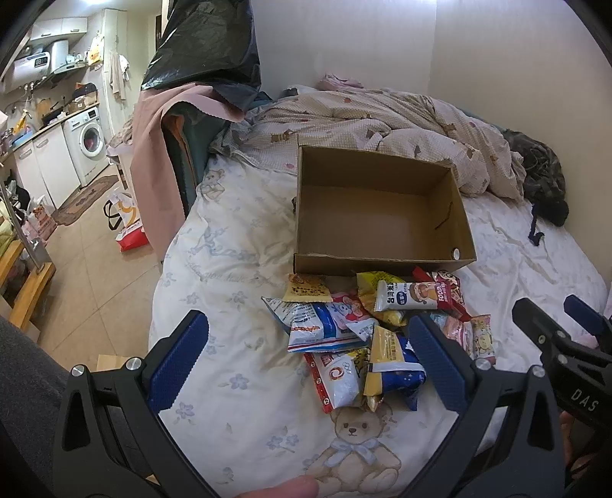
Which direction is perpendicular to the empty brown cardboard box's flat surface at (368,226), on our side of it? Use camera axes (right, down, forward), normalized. (0.05, -0.38, -0.93)
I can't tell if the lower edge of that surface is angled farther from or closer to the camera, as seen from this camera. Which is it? Closer
